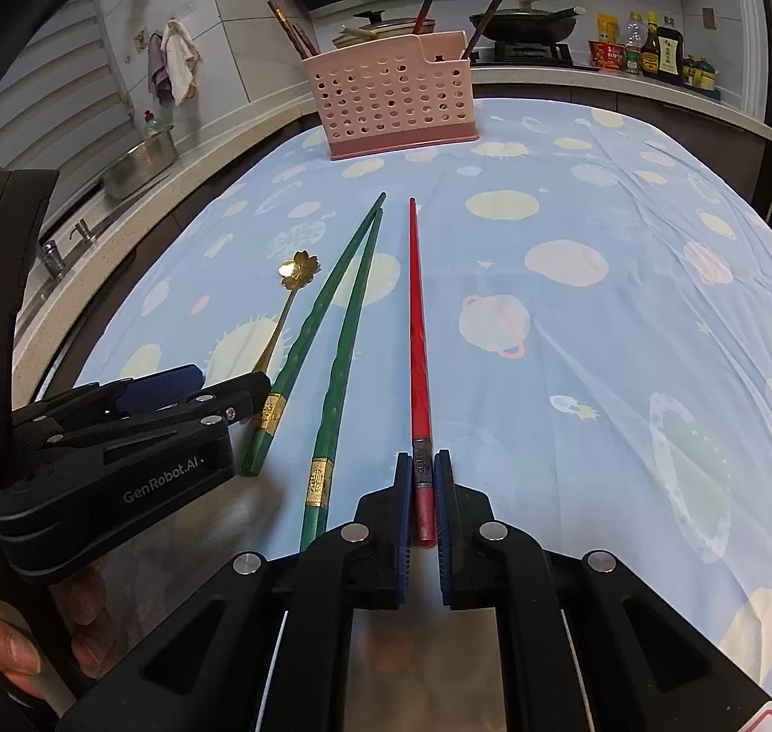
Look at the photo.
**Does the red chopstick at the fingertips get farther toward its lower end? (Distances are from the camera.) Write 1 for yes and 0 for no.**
0

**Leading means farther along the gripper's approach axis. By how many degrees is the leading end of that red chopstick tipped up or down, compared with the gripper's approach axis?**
39° up.

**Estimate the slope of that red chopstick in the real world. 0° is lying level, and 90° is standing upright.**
1°.

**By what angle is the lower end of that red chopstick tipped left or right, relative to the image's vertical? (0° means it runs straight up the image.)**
2° right.

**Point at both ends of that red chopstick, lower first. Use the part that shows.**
(426, 546) and (412, 198)

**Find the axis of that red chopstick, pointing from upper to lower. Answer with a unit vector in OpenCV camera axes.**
(-0.03, 0.78, -0.63)

